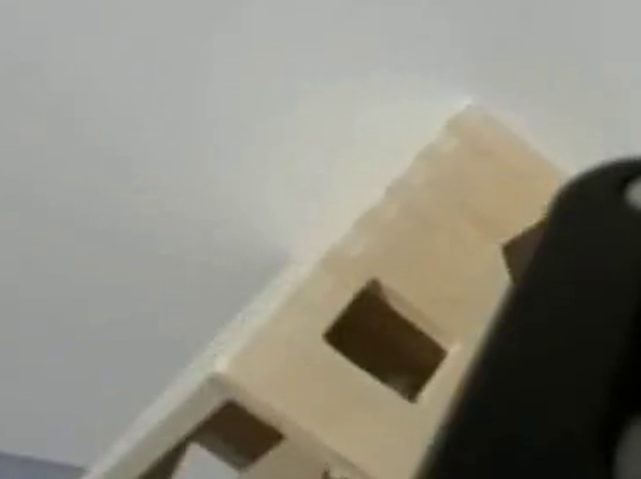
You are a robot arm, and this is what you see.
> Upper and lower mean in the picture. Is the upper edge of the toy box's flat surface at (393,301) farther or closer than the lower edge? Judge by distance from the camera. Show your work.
Normal (right, down, forward): x=0.38, y=-0.45, z=-0.81
Result: farther
